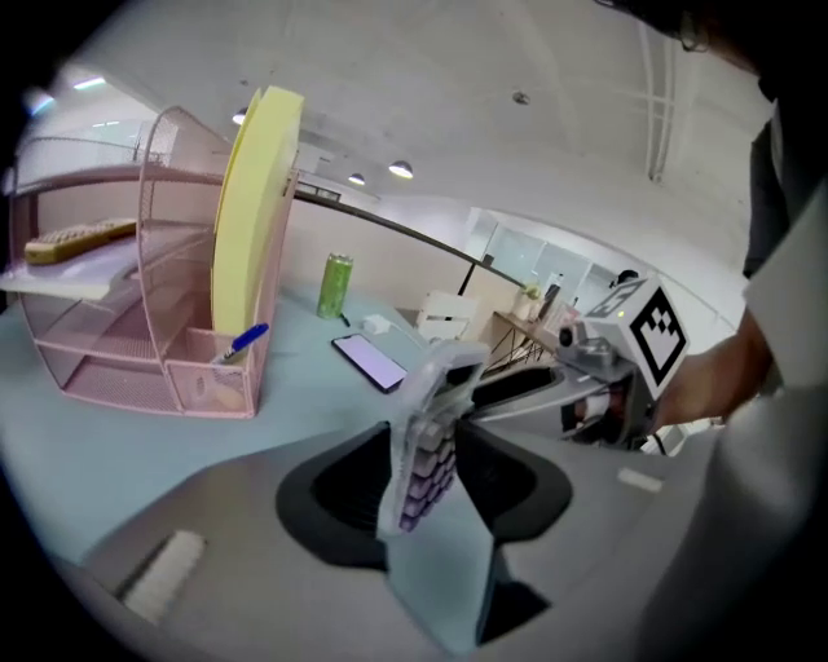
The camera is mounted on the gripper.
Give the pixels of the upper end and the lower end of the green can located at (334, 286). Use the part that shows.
(342, 254) and (326, 319)

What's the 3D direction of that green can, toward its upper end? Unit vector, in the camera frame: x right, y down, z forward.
(0.38, -0.82, -0.42)

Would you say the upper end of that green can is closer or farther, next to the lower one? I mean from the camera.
Closer.

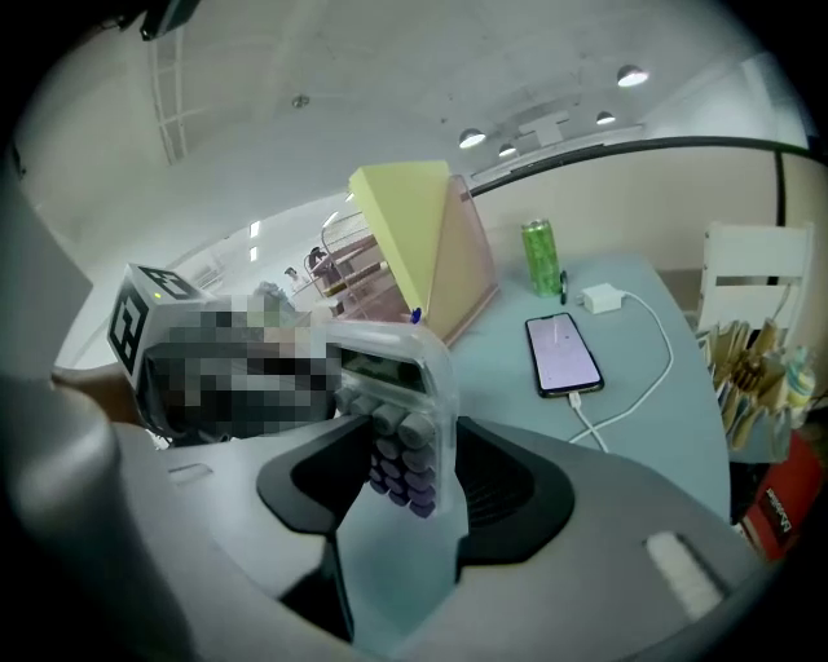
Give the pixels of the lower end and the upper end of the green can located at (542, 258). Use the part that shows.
(547, 296) and (534, 220)

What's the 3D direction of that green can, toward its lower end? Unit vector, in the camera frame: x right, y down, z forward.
(0.42, 0.77, 0.47)

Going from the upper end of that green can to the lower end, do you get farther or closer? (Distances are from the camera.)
Farther.

